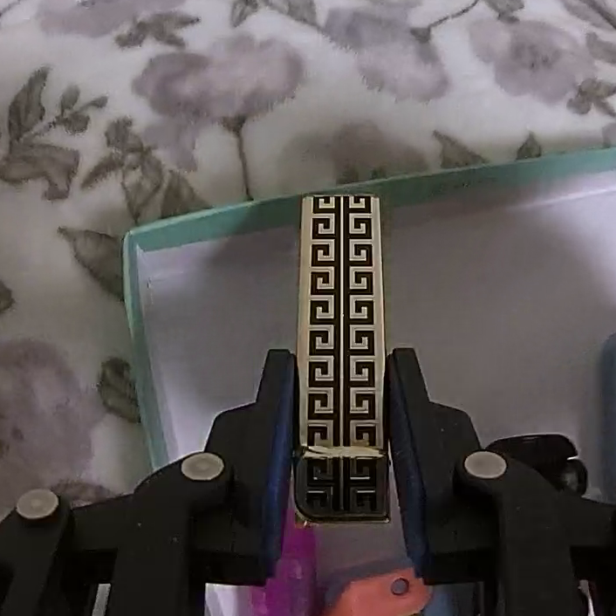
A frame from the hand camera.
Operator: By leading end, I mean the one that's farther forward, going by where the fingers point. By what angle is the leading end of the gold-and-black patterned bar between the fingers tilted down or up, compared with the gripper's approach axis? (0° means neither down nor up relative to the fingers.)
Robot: 45° up
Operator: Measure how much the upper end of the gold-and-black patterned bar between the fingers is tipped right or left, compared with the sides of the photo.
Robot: 1° right
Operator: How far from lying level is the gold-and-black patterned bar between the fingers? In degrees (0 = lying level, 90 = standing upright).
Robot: 4°
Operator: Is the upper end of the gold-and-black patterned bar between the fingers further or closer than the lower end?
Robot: Further
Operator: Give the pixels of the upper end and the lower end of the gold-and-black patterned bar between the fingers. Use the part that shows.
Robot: 344,194 and 340,522
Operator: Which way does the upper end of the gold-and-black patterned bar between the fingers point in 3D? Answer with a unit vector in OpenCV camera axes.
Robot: (0.04, -0.93, 0.36)
